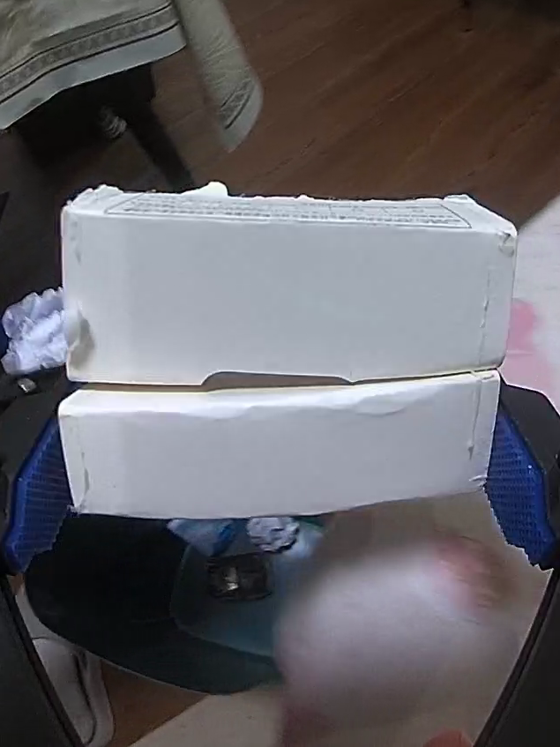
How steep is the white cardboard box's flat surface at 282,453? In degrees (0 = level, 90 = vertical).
52°

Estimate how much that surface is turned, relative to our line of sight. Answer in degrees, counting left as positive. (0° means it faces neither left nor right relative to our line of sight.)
-6

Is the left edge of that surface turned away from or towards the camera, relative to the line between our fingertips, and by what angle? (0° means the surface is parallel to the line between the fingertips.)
5° towards the camera

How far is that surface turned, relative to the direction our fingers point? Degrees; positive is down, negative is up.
-11

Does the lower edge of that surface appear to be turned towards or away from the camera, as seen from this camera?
away from the camera

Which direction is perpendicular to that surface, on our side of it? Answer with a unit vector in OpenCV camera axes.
x=0.09, y=0.39, z=-0.92

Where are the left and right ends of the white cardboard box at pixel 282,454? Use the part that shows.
58,446 and 505,432

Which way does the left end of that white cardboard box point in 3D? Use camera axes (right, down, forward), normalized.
x=-1.00, y=0.02, z=-0.08

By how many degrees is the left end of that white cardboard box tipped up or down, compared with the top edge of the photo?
2° down

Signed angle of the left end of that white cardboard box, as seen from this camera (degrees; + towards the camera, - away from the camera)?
6

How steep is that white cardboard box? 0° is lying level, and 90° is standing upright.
13°

